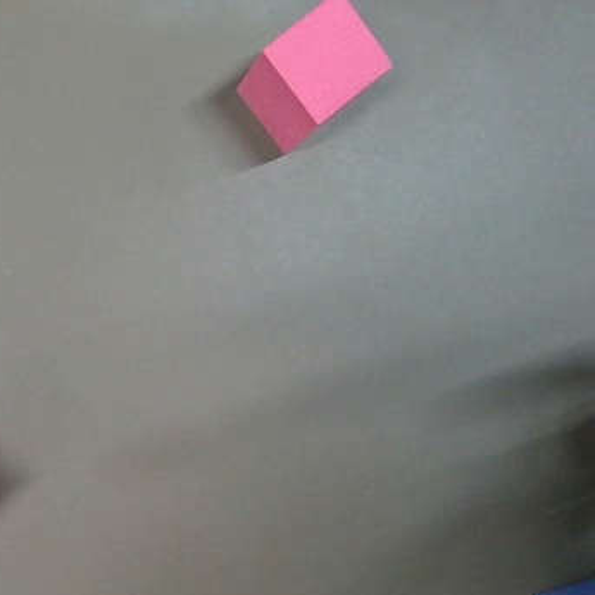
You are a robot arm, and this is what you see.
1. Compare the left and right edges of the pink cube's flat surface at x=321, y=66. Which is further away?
right
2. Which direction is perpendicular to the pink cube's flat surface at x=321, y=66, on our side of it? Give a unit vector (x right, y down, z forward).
(0.36, -0.07, -0.93)
